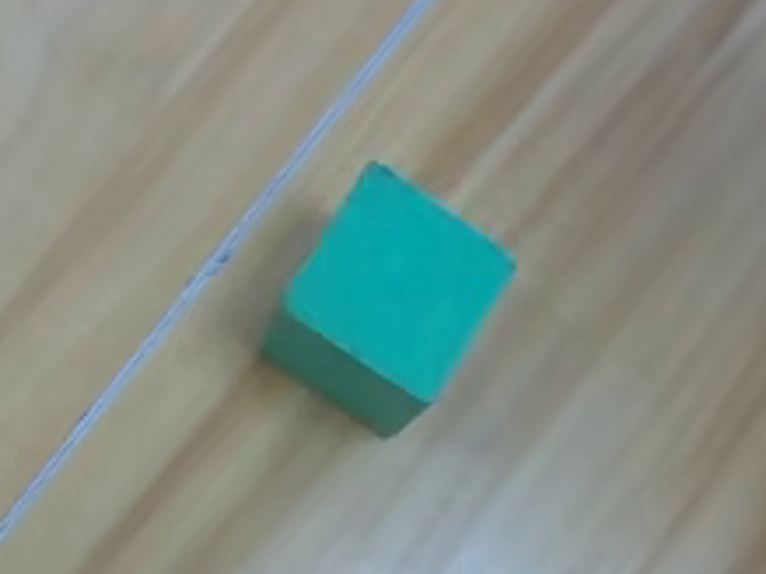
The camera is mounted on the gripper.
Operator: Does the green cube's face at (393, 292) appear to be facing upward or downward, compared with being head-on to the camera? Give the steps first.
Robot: Normal (right, down, forward): x=0.20, y=-0.29, z=-0.93
Result: up
